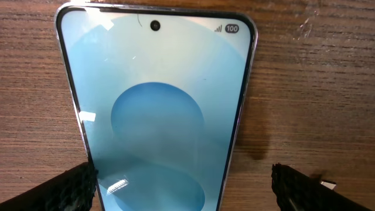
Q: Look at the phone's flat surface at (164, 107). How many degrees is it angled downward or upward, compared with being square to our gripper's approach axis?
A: 2° down.
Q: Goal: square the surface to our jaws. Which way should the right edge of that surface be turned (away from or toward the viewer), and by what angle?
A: Turn it 1° toward the viewer.
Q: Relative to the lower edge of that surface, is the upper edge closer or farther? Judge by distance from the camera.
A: Closer.
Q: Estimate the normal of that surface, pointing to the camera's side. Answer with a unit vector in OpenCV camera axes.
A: x=0.02, y=0.47, z=-0.88
